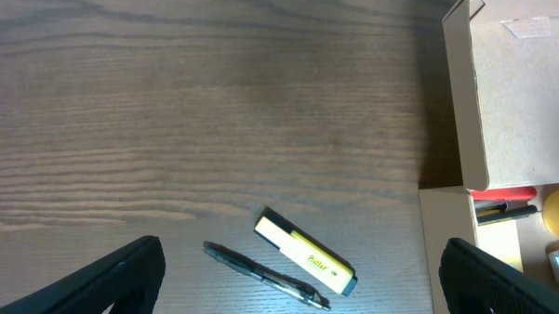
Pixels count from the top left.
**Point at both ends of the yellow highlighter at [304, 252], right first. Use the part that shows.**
[352, 289] and [260, 218]

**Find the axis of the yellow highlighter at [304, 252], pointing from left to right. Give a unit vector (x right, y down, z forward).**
(0.79, 0.60, -0.09)

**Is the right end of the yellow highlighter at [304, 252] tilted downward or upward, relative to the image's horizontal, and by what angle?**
37° down

